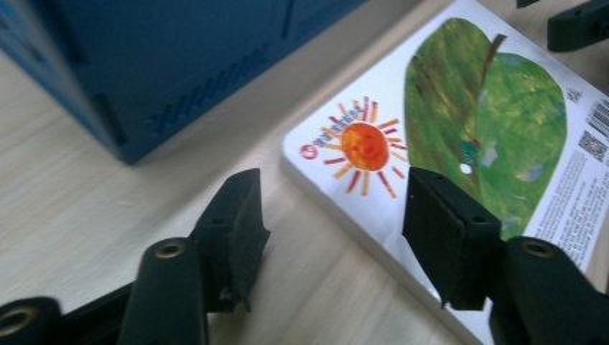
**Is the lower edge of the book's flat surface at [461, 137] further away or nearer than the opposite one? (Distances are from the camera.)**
nearer

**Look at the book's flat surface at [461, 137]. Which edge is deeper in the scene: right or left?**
right

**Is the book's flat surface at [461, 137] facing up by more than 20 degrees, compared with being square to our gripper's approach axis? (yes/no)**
yes

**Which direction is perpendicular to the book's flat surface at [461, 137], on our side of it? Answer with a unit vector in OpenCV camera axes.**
x=0.20, y=-0.41, z=-0.89

